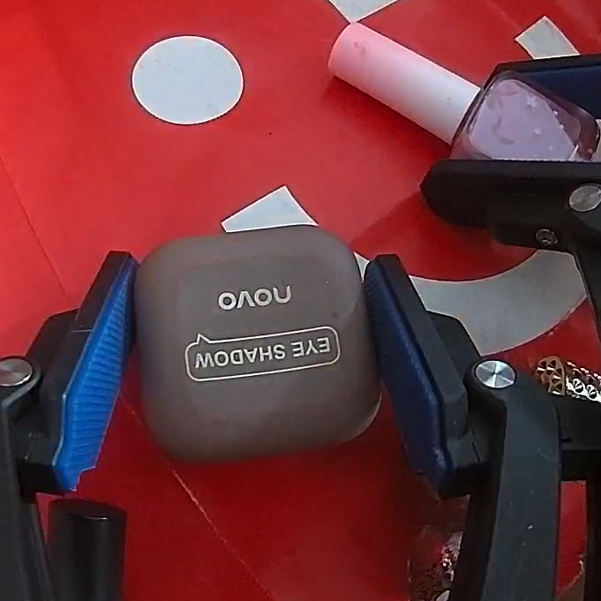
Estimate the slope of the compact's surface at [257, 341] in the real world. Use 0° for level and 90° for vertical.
4 deg
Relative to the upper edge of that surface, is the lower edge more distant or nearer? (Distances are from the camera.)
nearer
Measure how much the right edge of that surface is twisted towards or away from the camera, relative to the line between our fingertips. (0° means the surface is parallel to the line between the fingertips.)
4 deg away
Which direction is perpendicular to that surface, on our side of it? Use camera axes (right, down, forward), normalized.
(0.17, -0.25, -0.95)
